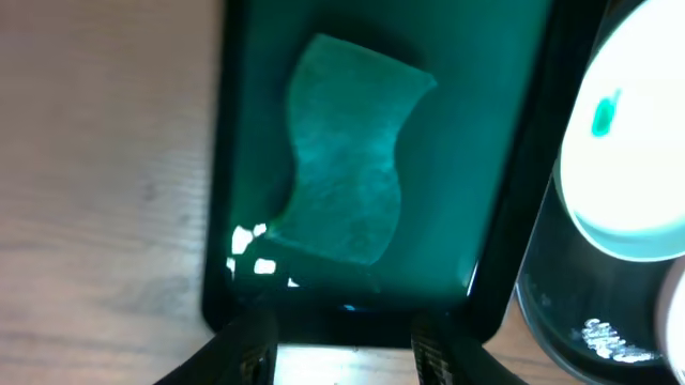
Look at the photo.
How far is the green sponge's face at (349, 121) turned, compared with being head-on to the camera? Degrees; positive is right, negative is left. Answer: 7
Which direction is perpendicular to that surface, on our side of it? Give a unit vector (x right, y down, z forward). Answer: x=0.11, y=0.27, z=-0.96
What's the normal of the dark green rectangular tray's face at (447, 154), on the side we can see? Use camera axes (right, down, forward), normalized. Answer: x=0.15, y=0.27, z=-0.95
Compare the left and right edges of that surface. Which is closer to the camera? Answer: left
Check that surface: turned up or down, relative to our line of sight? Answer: down
